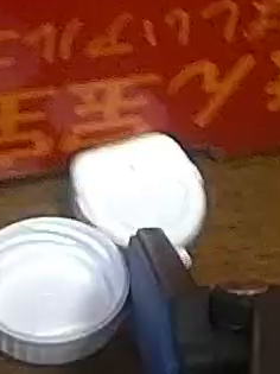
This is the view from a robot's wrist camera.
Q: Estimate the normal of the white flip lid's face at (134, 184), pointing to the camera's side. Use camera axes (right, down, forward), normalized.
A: (0.16, -0.55, -0.82)
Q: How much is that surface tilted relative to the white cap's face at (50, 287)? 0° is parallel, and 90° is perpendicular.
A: 9 deg
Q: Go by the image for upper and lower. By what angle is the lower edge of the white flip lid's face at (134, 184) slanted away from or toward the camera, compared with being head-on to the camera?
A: 34 deg toward the camera
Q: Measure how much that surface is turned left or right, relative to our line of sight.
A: 11 deg right
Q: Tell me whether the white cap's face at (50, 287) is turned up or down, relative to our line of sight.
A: up
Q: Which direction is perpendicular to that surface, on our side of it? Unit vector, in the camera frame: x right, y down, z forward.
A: (0.05, -0.64, -0.77)
